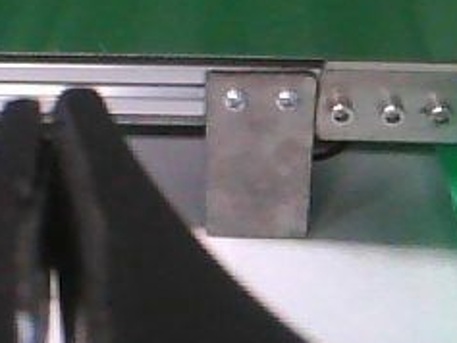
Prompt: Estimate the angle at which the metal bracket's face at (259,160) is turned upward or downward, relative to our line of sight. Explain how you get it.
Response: Normal (right, down, forward): x=0.03, y=0.69, z=-0.72
Result: Down by 43 degrees.

